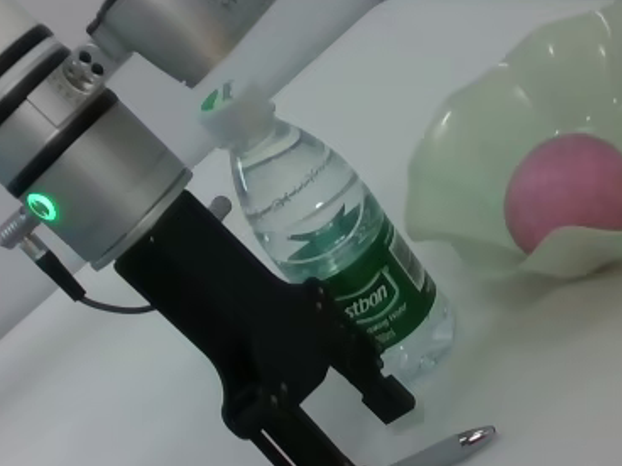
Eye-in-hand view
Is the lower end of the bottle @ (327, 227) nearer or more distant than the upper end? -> more distant
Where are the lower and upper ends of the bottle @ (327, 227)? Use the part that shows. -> (441, 360) and (212, 92)
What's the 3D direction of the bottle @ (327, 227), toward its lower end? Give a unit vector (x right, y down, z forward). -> [0.63, 0.73, 0.27]
